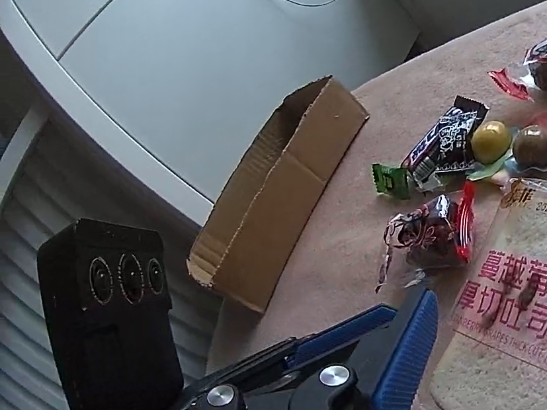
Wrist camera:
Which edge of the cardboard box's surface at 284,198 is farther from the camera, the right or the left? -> the right edge
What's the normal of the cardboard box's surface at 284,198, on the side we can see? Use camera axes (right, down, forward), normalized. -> [0.40, 0.06, -0.92]
